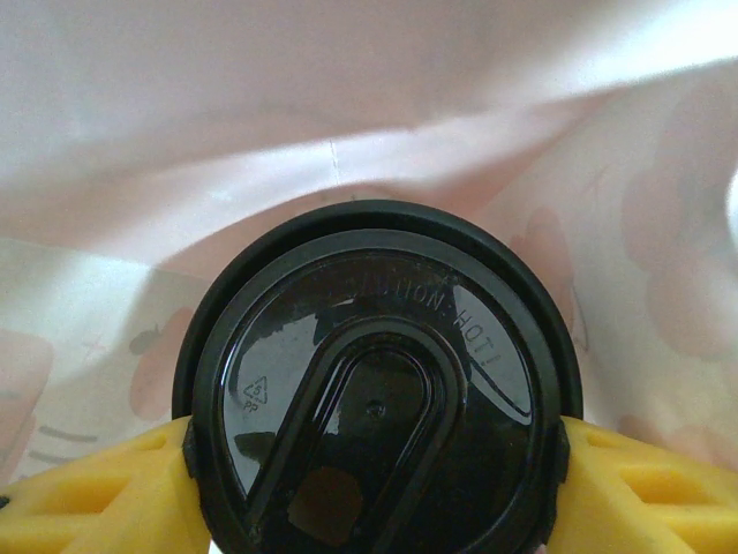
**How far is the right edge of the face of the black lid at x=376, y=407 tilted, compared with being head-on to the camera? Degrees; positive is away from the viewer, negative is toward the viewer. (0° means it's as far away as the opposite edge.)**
2

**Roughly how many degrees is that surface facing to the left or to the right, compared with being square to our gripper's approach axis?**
2° right.

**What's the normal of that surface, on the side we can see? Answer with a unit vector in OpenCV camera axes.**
(0.01, -0.18, -0.98)

